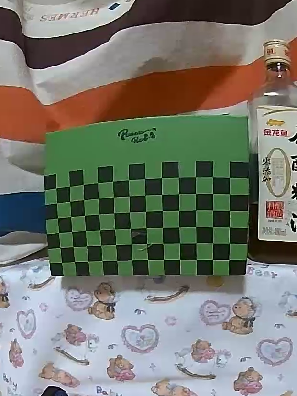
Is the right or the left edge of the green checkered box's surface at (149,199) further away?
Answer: left
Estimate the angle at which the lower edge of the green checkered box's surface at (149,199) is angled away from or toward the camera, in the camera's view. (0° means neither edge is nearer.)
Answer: 0 deg
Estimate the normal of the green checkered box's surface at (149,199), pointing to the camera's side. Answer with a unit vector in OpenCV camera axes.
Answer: x=-0.19, y=0.00, z=-0.98
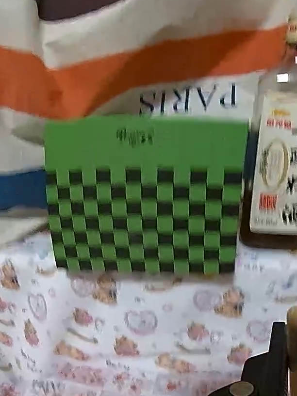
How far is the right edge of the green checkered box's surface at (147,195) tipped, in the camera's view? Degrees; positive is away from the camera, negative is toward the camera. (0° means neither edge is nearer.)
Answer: -12
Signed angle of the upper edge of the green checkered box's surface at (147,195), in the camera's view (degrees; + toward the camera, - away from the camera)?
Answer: 15
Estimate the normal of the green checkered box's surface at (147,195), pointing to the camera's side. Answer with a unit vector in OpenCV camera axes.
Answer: x=-0.20, y=0.26, z=-0.95
